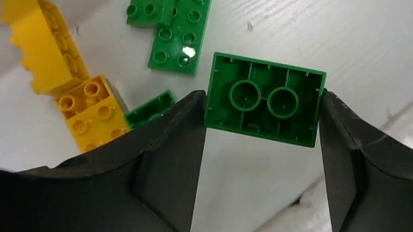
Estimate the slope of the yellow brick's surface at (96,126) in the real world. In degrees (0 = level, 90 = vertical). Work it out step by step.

Normal (right, down, forward): [-0.06, -0.04, -1.00]
Up: [-0.09, -0.05, -0.99]
Result: 2°

